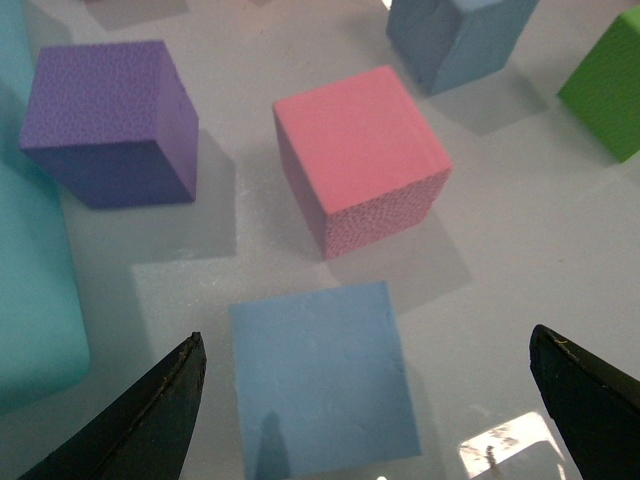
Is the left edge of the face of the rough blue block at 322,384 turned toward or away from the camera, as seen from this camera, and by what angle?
0°
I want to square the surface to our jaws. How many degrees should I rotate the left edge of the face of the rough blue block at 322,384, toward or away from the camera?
Turn it 1° toward the camera
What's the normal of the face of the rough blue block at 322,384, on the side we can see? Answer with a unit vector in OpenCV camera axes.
[0.00, -0.38, -0.93]
